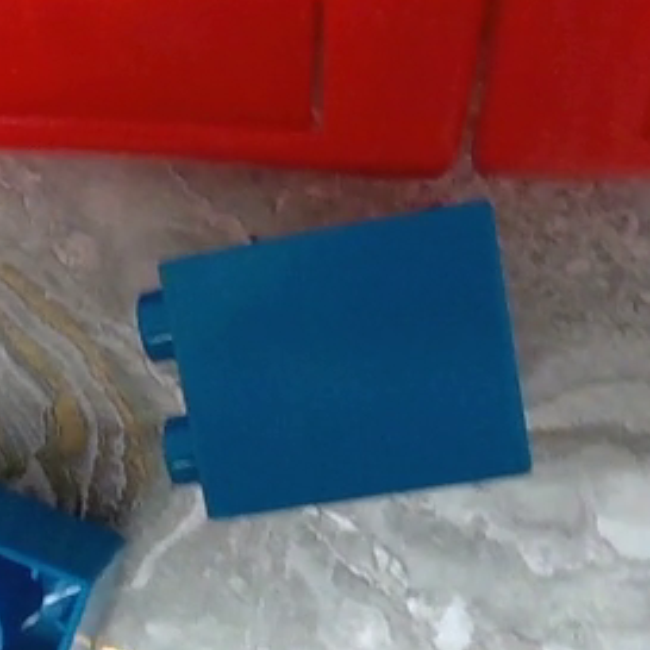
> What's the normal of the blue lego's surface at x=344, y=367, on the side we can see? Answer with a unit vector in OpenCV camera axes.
(-0.08, 0.10, -0.99)
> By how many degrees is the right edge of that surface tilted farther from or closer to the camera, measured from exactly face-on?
Closer to the camera by 3 degrees.
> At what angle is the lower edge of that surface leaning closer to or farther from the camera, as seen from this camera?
Farther from the camera by 8 degrees.
